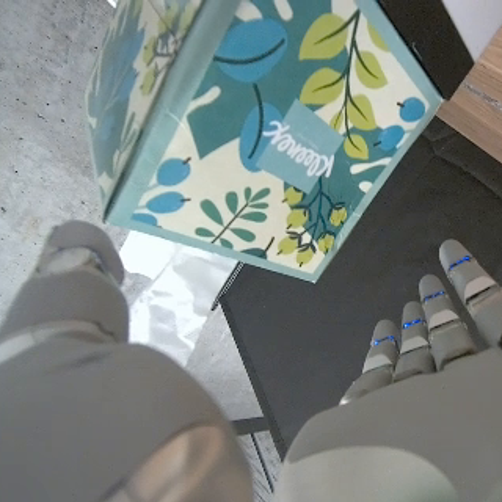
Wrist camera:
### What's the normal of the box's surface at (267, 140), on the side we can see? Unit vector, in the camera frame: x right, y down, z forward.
[0.33, 0.62, -0.71]

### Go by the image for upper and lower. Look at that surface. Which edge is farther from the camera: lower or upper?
The lower edge.

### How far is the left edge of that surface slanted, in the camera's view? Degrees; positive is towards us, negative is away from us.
22

